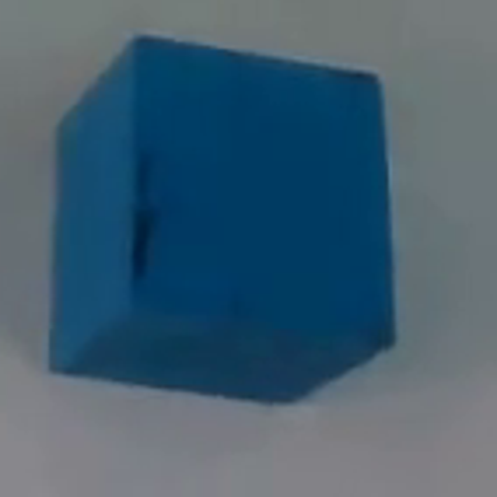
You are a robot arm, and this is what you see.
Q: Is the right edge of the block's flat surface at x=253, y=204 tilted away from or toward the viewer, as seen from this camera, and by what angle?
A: Away from the viewer by 21°
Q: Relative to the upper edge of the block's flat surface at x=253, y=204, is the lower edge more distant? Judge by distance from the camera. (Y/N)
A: N
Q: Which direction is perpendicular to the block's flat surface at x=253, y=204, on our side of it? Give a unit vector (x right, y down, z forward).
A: [0.35, -0.30, -0.89]
